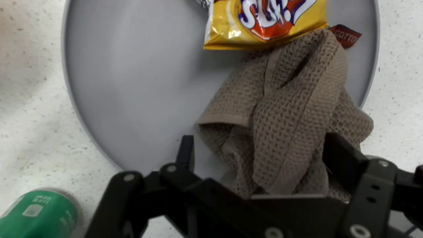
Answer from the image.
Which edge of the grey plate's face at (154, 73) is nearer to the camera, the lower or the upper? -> Upper.
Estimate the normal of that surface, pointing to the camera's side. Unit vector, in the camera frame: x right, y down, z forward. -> (0.17, 0.34, -0.92)
